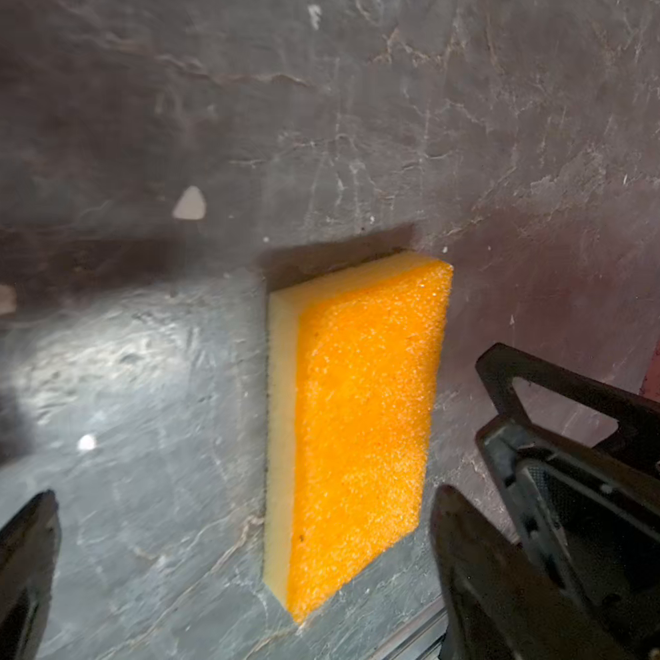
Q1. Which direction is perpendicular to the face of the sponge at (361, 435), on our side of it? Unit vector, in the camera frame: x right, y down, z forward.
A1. (0.69, 0.36, -0.62)

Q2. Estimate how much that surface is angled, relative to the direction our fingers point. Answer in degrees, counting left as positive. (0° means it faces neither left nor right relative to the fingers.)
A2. -34

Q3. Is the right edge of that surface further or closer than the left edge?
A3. Further.

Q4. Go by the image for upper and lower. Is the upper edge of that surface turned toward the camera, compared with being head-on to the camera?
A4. Yep.

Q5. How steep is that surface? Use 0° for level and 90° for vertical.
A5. 1 degree.

